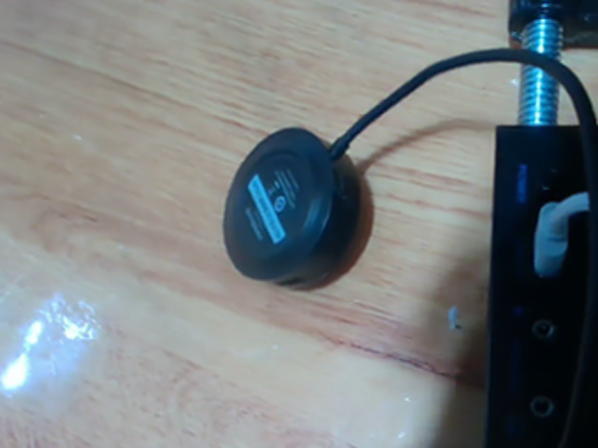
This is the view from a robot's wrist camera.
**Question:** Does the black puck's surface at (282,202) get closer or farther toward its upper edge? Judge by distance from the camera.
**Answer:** farther

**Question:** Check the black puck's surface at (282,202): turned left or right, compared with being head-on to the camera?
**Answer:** left

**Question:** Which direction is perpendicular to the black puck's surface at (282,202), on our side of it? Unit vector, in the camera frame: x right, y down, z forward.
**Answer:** (-0.65, -0.30, -0.70)

